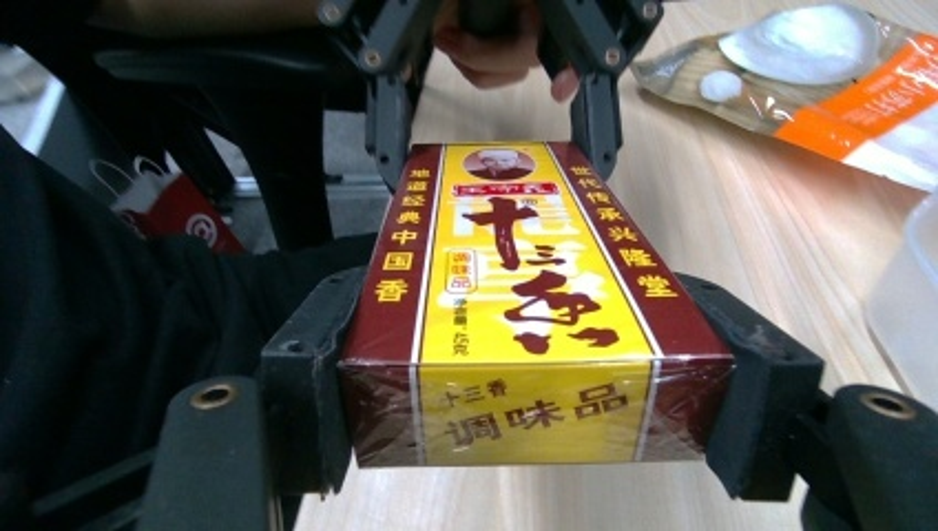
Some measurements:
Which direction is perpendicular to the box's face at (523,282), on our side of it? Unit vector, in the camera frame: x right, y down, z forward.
x=-0.01, y=-0.84, z=-0.55
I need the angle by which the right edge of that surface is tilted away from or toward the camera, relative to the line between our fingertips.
1 deg toward the camera
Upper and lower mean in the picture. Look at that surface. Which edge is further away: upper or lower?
the upper edge
